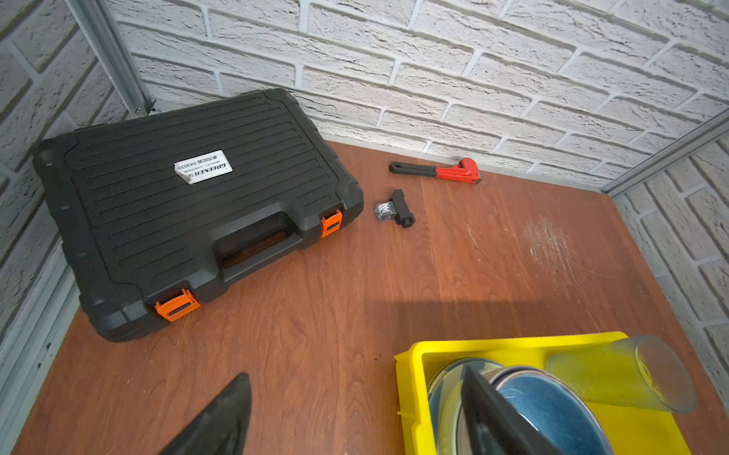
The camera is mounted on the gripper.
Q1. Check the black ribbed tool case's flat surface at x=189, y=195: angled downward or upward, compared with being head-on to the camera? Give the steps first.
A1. Normal (right, down, forward): x=0.26, y=-0.49, z=-0.83
Result: upward

